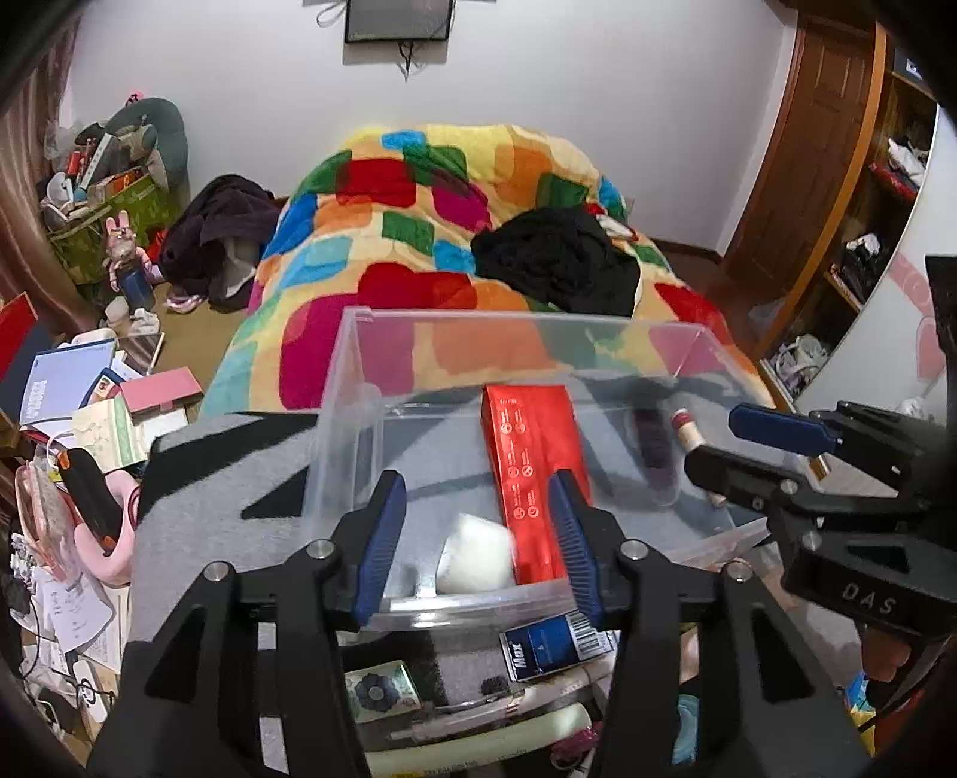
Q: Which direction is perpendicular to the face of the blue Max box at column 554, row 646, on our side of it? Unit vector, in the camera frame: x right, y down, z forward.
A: [-0.32, -0.62, -0.71]
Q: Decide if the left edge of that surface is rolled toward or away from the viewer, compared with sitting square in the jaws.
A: Away.
